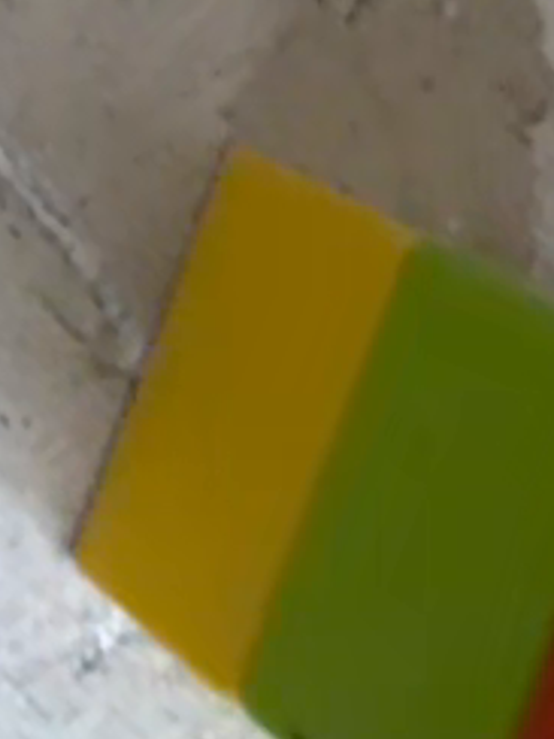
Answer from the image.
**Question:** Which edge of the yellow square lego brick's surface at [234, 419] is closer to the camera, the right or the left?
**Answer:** the right edge

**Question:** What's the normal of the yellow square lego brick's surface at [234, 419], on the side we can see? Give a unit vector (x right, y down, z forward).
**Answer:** x=-0.69, y=-0.21, z=-0.69

